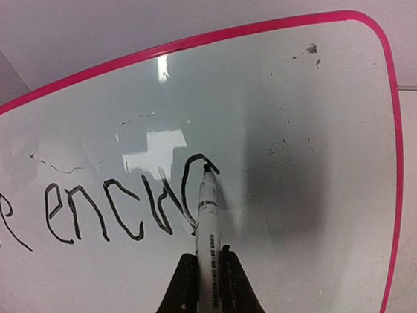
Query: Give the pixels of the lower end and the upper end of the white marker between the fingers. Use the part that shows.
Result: (208, 312) and (207, 164)
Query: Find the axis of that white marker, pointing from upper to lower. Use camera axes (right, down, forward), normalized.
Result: (0.01, 0.46, -0.89)
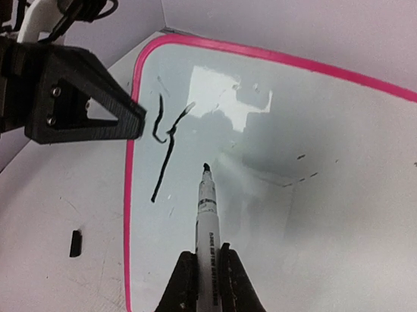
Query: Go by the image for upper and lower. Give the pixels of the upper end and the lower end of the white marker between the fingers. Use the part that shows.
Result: (207, 163) and (208, 311)
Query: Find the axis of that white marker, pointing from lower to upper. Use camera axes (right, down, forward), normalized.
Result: (-0.01, -0.58, 0.82)
